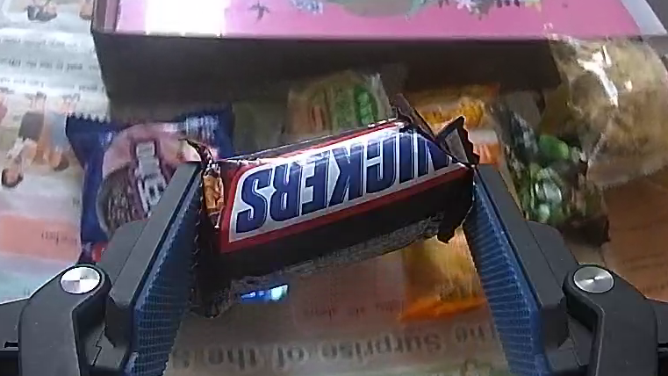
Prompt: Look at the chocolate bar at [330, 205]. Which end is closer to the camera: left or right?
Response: the left end

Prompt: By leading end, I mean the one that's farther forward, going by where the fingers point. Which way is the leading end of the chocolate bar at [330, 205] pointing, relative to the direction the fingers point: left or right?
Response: right

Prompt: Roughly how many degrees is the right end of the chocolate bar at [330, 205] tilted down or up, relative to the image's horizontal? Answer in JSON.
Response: {"direction": "up", "degrees": 16}

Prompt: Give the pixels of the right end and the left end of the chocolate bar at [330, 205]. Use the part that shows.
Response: [475, 158] and [184, 243]

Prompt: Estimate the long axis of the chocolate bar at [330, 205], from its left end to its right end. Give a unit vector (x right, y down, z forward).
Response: (0.95, -0.28, 0.17)

